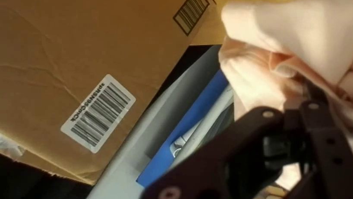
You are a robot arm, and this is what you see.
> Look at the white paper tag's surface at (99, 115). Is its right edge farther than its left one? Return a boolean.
true
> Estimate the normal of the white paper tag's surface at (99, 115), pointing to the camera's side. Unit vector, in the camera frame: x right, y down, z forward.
(0.68, 0.02, -0.74)
